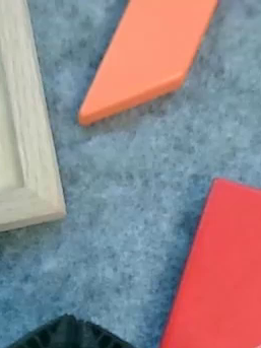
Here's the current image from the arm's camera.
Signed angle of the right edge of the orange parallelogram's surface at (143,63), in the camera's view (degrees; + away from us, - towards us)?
0

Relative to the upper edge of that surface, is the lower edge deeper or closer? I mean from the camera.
Closer.

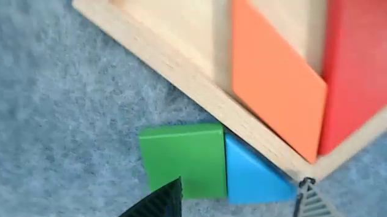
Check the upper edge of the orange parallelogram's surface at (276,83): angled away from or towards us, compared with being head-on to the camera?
Towards us.

